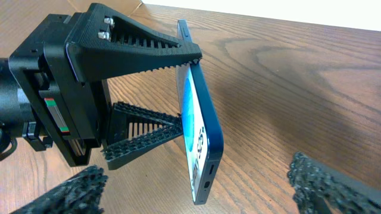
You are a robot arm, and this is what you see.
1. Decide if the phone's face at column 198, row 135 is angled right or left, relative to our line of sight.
Left
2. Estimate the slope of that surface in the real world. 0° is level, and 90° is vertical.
59°
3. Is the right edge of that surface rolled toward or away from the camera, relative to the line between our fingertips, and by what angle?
Toward by 80°
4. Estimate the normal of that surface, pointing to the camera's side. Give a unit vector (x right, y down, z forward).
[-0.98, 0.04, -0.17]
